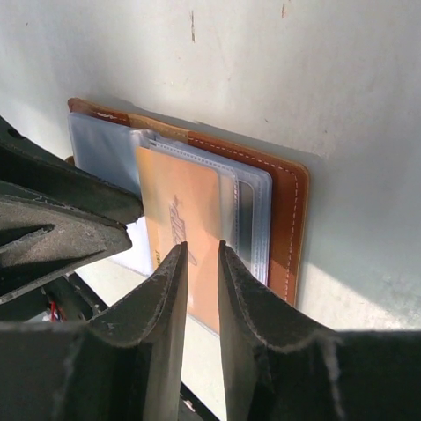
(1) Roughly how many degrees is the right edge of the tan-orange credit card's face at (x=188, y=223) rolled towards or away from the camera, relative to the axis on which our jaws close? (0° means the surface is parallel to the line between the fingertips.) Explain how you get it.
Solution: Normal (right, down, forward): x=-0.69, y=0.35, z=-0.63
Line between the fingertips: x=1.00, y=0.00, z=0.02
Result: towards by 44 deg
